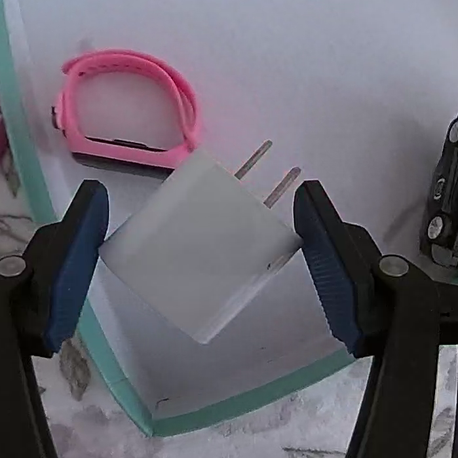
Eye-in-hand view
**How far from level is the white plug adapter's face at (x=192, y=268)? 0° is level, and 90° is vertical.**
15 deg.

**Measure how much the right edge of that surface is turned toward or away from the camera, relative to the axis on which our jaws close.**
Toward by 7 deg.

